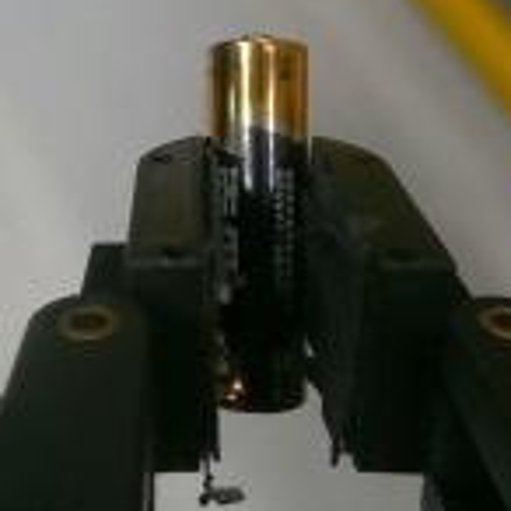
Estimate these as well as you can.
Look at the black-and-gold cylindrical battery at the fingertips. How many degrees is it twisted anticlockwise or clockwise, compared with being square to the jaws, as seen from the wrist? anticlockwise by 2 degrees
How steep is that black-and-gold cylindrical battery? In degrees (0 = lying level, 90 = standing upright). 18 degrees
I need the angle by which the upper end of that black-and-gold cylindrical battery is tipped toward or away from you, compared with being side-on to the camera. toward by 8 degrees
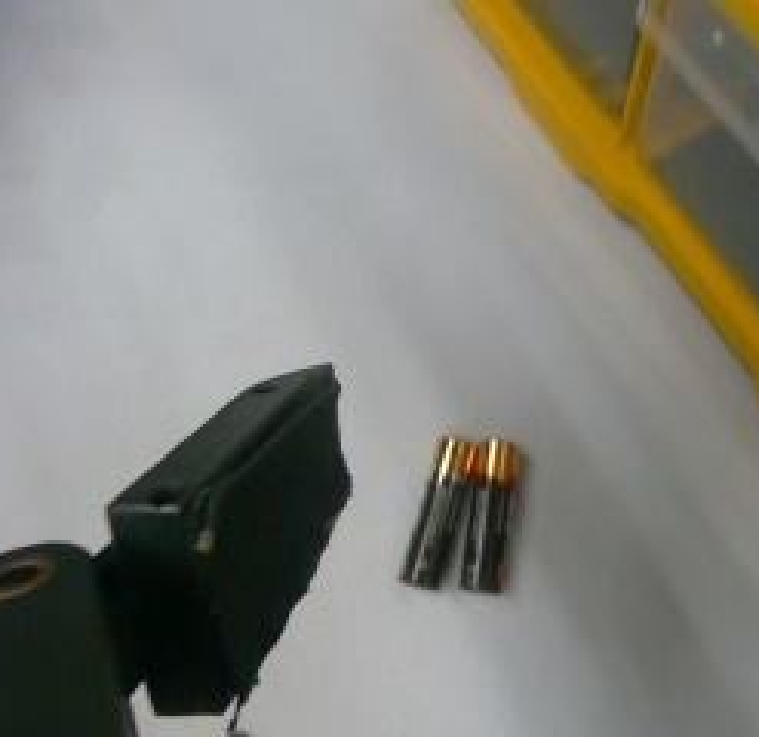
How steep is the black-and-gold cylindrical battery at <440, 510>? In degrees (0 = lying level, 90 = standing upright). 2 degrees
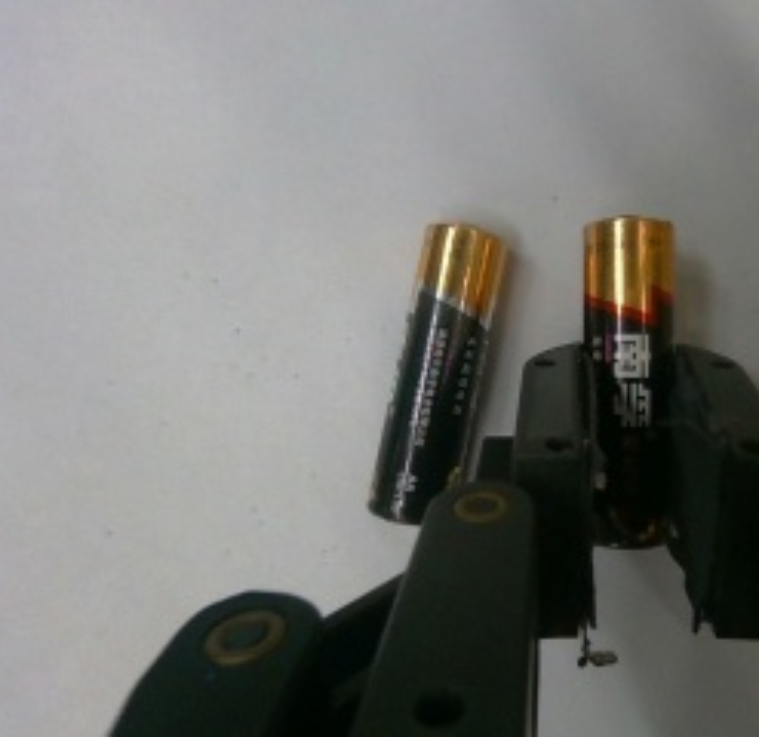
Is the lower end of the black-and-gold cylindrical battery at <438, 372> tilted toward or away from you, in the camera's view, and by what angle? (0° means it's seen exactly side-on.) away by 1 degree
